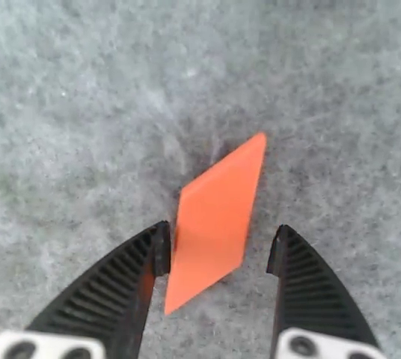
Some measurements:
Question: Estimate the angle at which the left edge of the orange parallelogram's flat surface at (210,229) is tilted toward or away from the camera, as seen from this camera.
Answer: toward the camera by 3 degrees

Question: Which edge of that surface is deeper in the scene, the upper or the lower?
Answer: the lower edge

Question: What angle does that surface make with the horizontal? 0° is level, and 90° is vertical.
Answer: 7 degrees

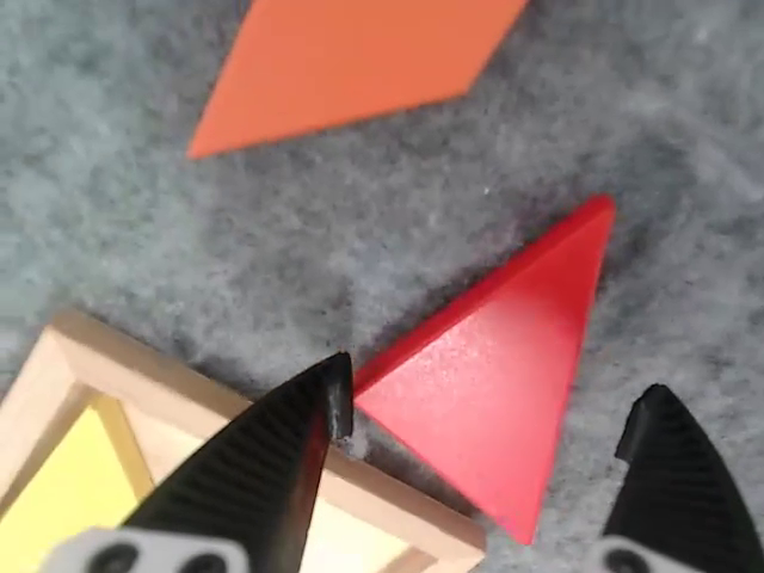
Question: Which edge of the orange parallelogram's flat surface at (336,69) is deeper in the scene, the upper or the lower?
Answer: the lower edge

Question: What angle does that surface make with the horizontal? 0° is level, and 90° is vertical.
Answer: 1 degree

